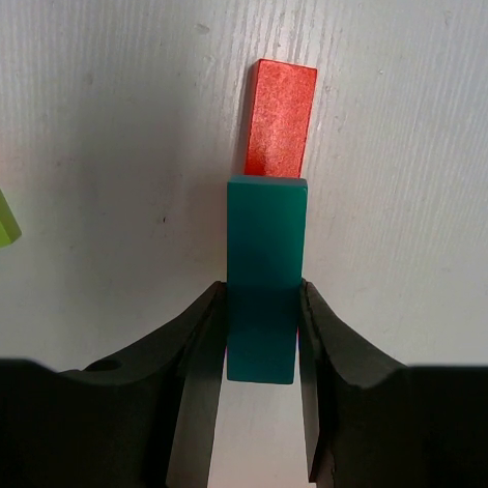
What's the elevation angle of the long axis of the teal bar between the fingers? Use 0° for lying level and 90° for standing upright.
0°
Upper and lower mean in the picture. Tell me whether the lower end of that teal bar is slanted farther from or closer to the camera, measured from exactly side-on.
farther
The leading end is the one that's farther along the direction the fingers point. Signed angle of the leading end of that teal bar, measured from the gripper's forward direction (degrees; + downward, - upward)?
-58
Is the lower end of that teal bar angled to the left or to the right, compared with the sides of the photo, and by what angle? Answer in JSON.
{"direction": "none", "degrees": 0}
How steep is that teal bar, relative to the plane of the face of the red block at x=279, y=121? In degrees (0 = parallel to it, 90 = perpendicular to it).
0°
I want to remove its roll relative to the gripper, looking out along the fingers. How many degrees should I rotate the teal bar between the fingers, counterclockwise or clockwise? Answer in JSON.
{"turn": "CCW", "degrees": 1}
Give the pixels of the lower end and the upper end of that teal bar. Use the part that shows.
x=263, y=383 and x=264, y=176
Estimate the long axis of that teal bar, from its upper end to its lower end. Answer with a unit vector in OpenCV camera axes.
(0.01, 0.95, 0.32)
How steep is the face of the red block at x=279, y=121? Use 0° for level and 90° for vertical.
0°
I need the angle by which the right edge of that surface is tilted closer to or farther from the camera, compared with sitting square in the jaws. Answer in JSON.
{"direction": "farther", "degrees": 10}
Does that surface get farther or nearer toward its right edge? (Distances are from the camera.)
farther
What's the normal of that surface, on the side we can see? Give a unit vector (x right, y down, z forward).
(0.08, 0.31, -0.95)
